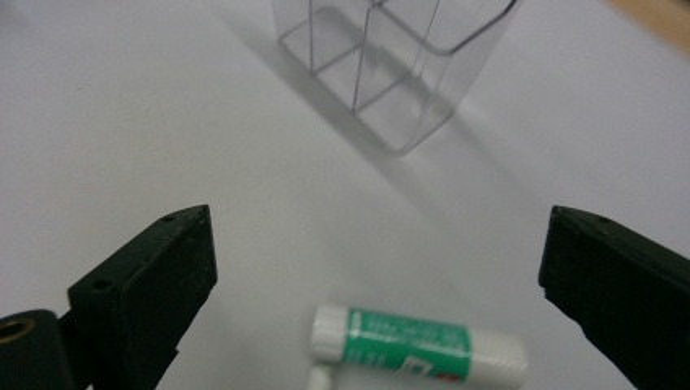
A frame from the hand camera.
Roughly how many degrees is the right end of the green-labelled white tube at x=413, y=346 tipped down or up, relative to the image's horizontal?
9° down
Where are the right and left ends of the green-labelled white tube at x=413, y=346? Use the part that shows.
x=526, y=363 and x=312, y=331
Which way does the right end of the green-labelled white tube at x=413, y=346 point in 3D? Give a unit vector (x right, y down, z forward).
[0.99, 0.16, 0.01]
